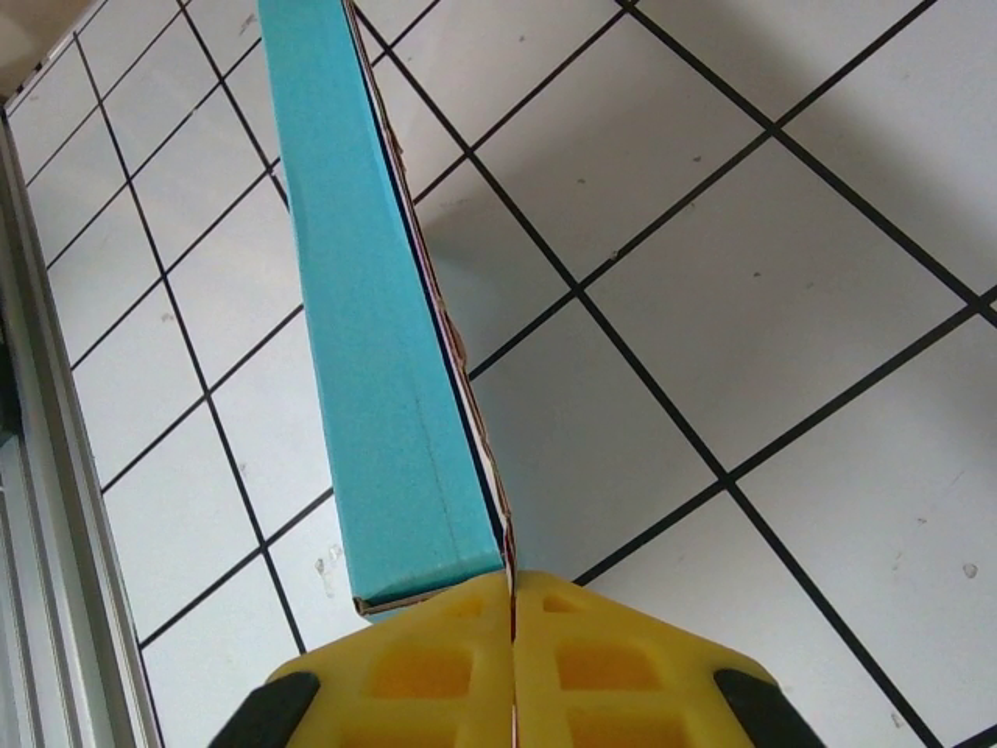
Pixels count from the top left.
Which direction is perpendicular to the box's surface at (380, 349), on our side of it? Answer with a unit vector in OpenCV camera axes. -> (-0.28, -0.37, -0.89)
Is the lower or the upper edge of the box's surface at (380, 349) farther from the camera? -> upper
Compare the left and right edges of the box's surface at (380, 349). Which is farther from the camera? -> left
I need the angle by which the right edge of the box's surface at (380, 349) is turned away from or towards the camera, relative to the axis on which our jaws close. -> 15 degrees towards
